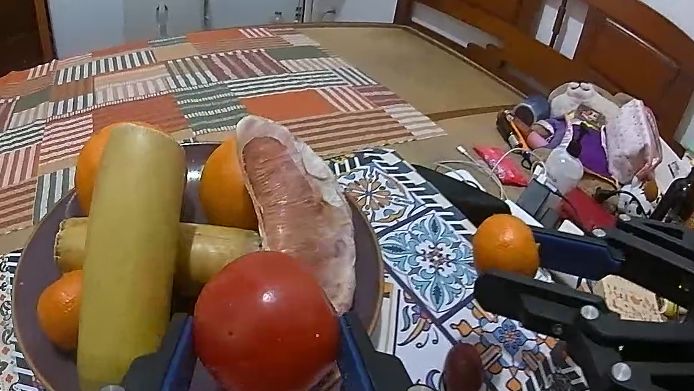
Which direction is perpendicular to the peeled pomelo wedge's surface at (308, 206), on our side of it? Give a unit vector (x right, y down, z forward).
[0.36, -0.22, -0.91]
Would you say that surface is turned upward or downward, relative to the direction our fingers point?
Upward
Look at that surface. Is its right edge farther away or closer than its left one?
Farther away
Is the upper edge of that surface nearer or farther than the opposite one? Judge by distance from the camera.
Farther
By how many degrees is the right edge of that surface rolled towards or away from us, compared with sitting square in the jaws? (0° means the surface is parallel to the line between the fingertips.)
Away from us by 9 deg
